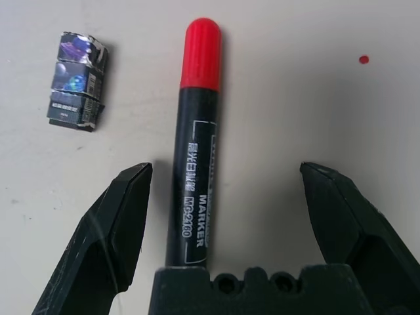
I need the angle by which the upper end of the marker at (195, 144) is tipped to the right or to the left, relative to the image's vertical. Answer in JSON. {"direction": "right", "degrees": 4}
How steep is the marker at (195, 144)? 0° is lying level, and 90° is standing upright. 1°
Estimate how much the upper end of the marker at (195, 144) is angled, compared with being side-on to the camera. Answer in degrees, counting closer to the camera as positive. -5
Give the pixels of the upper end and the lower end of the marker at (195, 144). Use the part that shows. (204, 18) and (186, 266)
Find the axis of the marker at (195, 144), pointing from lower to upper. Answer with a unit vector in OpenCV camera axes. [0.07, -1.00, 0.02]
